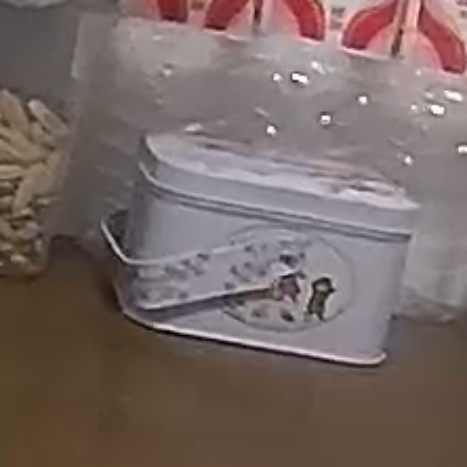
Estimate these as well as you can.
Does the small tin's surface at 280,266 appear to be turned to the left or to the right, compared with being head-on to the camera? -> to the right
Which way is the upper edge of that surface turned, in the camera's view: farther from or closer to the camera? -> closer to the camera
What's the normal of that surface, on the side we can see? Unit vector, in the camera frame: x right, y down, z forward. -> x=0.20, y=0.19, z=-0.96
